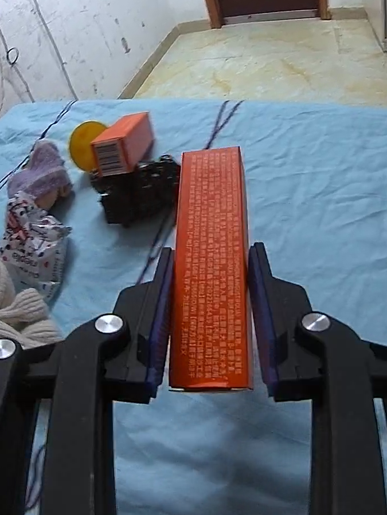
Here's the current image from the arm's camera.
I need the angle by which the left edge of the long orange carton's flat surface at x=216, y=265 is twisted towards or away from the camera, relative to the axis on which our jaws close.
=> away by 8°
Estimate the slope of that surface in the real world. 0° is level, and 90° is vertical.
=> 10°
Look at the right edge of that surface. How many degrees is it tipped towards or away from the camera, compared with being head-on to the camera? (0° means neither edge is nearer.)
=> towards by 7°
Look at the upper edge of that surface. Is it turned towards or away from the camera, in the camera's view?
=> away
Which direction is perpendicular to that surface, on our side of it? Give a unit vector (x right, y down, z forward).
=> x=-0.17, y=-0.42, z=-0.89
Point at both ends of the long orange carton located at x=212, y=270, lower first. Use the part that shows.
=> x=217, y=391 and x=208, y=147
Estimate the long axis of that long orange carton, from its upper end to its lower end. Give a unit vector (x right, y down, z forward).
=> x=0.01, y=0.91, z=-0.42
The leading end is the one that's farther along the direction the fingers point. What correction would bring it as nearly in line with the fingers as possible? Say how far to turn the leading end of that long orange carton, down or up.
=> turn it down by 36°
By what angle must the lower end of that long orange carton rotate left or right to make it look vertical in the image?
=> turn it left by 2°
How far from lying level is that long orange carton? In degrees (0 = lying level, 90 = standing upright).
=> 8°
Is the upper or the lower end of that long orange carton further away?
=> upper
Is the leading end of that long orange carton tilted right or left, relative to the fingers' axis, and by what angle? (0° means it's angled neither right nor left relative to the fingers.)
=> left by 2°
